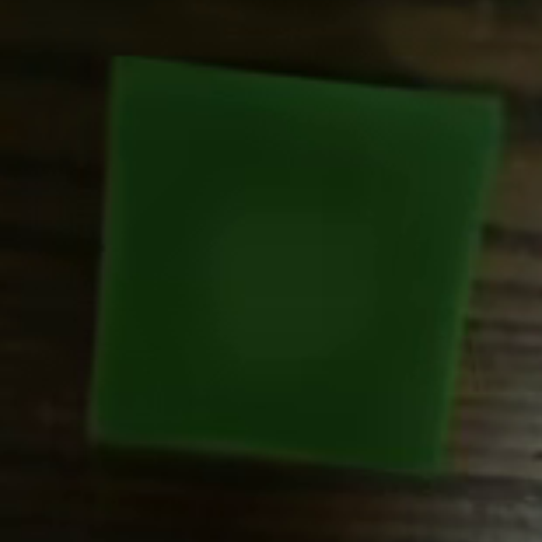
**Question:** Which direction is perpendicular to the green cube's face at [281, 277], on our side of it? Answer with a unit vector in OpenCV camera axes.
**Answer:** [0.03, 0.10, -0.99]

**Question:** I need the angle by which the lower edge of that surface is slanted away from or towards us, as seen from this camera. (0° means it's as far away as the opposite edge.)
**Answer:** 6 degrees away from us

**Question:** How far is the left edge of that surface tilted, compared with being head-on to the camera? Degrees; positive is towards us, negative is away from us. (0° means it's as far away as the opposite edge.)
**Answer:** 2

